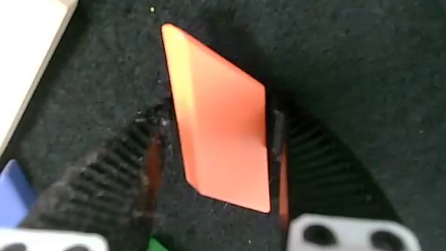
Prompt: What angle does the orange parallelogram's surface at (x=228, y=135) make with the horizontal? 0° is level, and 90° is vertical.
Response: 3°

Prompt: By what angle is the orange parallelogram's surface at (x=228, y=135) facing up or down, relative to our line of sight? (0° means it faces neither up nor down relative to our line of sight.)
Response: down by 38°

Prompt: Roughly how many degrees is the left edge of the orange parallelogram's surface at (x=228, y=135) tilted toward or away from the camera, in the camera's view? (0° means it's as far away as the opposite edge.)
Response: toward by 5°

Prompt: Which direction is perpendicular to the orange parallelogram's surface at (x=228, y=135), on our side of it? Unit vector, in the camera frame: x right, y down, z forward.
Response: [0.06, 0.59, -0.81]

